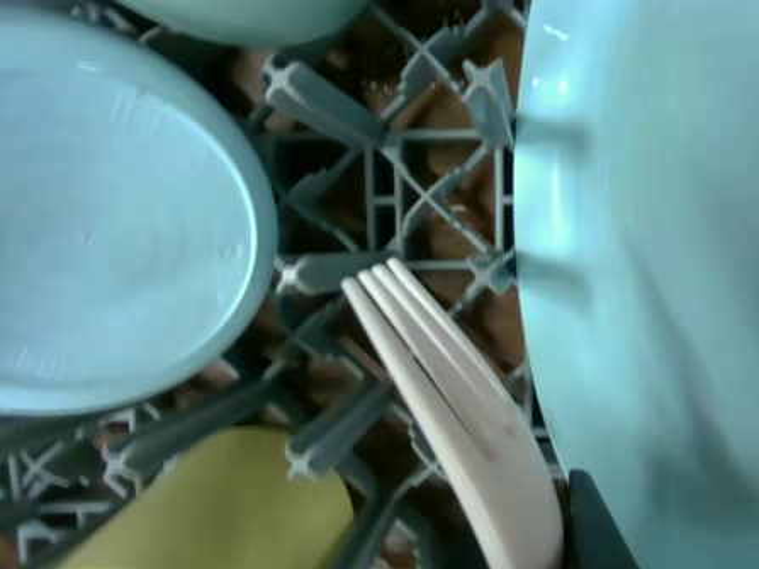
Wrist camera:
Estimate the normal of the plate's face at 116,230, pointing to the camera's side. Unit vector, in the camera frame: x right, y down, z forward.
(0.47, 0.19, -0.86)
